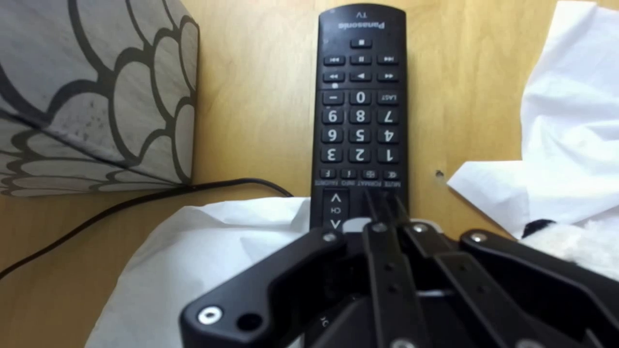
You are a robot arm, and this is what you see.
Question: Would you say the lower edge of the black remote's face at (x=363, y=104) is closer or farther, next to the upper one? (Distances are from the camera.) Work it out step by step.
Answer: Normal (right, down, forward): x=-0.09, y=-0.21, z=-0.97
Result: Closer

